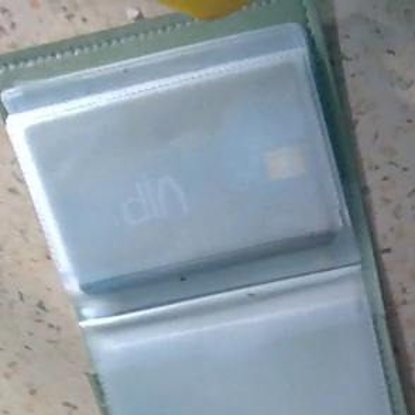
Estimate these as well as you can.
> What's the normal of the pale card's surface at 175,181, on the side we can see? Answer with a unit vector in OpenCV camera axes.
x=-0.42, y=-0.02, z=-0.91
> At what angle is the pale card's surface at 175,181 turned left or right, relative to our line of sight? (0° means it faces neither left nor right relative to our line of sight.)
left by 27°
